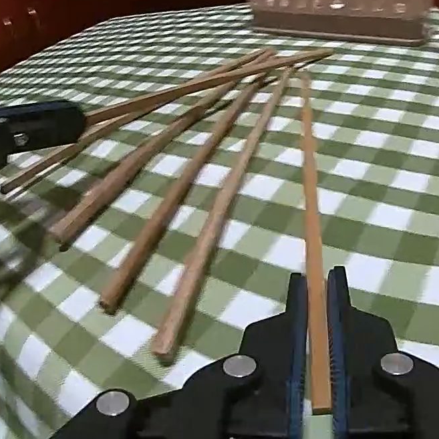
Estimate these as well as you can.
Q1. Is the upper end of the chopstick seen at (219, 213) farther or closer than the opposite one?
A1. farther

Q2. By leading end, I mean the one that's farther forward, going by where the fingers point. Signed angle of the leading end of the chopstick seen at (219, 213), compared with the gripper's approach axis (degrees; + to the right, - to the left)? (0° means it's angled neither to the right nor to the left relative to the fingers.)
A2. 7

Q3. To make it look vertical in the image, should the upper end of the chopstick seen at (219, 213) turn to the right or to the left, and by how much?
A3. turn it 24° left

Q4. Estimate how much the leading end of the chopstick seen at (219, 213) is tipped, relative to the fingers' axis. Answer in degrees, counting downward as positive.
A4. -22

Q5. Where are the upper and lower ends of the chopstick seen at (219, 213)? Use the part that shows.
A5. (288, 69) and (158, 358)

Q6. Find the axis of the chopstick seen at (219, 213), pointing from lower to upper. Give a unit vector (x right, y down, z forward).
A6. [0.29, -0.65, 0.70]

